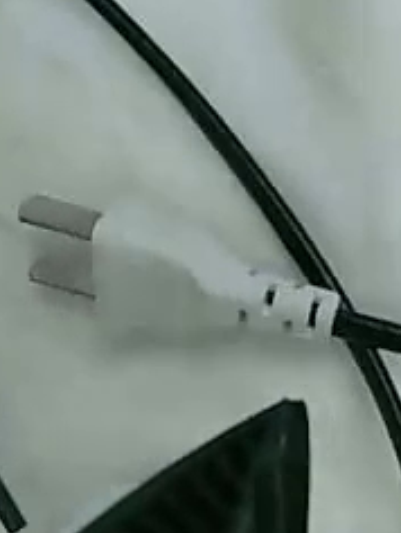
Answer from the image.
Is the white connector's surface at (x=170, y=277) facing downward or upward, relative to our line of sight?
downward
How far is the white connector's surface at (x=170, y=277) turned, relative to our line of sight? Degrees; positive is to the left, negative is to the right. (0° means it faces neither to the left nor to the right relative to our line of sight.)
20
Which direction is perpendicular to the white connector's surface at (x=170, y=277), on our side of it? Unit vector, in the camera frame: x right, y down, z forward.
(-0.32, 0.20, -0.93)
